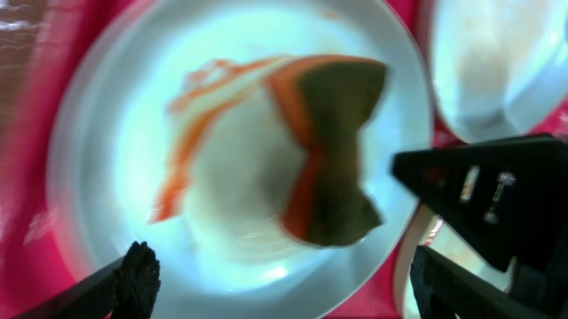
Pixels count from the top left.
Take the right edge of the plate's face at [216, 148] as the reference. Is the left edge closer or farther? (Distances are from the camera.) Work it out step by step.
Normal (right, down, forward): x=0.43, y=0.27, z=-0.86
Result: closer
